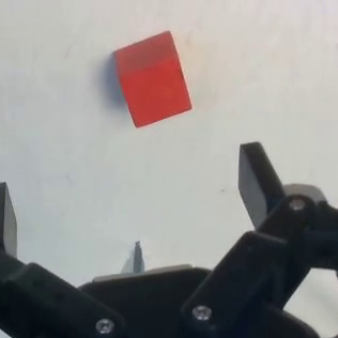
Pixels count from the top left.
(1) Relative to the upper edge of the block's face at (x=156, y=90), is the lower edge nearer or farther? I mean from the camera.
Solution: Farther
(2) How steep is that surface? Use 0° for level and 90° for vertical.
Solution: 1°
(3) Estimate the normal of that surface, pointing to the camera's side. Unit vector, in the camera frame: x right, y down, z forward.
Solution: x=0.14, y=0.56, z=-0.82
